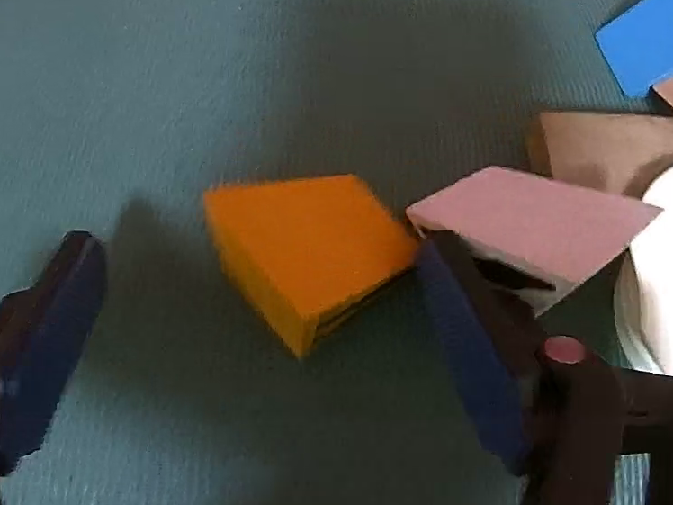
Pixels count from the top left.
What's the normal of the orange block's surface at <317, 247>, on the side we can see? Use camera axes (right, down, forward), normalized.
x=0.29, y=-0.66, z=-0.70
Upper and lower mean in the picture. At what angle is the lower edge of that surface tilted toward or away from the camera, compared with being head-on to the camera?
Toward the camera by 44 degrees
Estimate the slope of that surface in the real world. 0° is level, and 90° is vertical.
25 degrees
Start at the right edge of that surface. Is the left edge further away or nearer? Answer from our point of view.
Nearer
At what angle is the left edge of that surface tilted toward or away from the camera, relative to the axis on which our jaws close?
Toward the camera by 11 degrees
